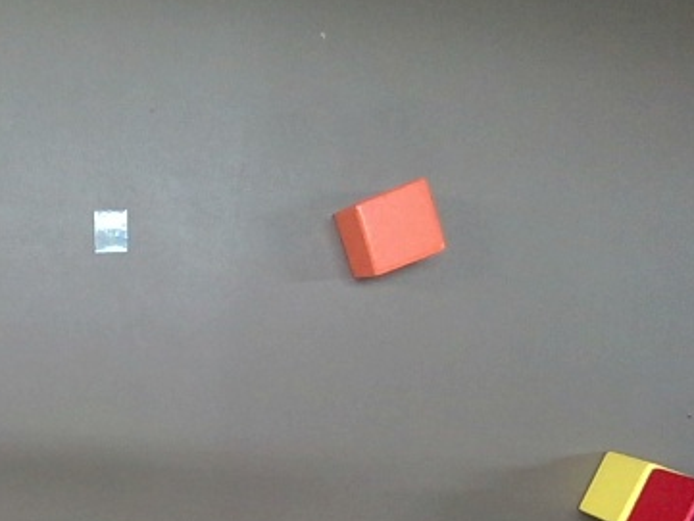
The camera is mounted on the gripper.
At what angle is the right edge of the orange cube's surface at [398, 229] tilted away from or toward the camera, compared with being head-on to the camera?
away by 22 deg
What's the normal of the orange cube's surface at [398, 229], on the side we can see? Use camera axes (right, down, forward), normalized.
[0.31, -0.04, -0.95]
